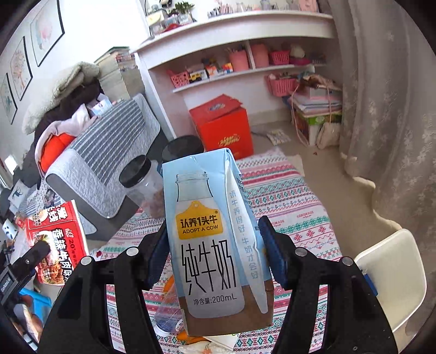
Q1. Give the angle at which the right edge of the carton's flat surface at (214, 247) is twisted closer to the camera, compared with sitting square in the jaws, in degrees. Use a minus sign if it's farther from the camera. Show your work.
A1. Normal (right, down, forward): x=-0.03, y=-0.47, z=-0.88
Line between the fingertips: x=1.00, y=0.00, z=0.00
Result: 2

